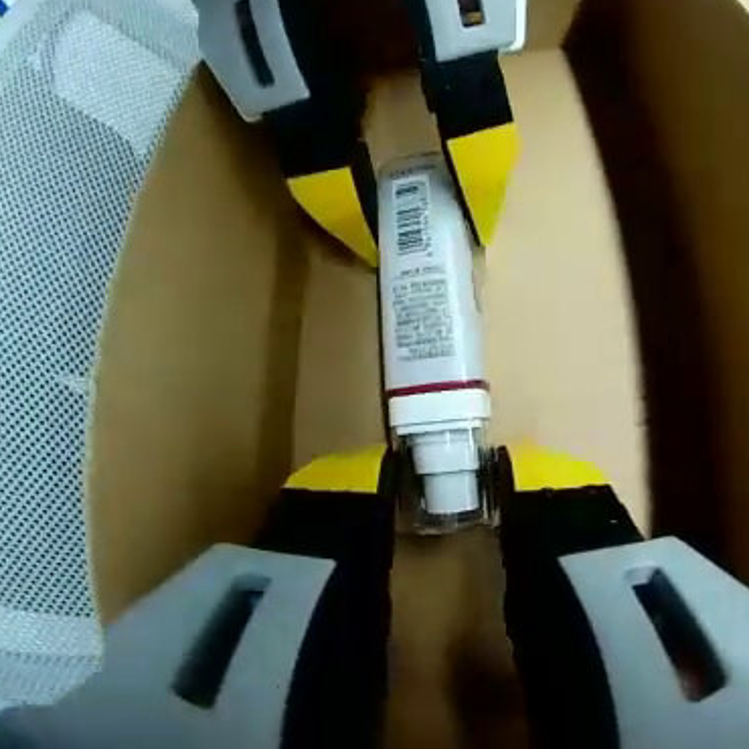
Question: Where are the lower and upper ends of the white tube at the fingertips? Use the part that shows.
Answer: column 453, row 528 and column 413, row 156

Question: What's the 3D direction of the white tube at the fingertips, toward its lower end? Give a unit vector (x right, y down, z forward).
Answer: x=0.06, y=0.98, z=-0.19

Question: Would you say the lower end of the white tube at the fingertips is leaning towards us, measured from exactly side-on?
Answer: yep

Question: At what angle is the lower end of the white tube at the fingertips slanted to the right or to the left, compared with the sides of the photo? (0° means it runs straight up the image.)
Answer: right by 6°

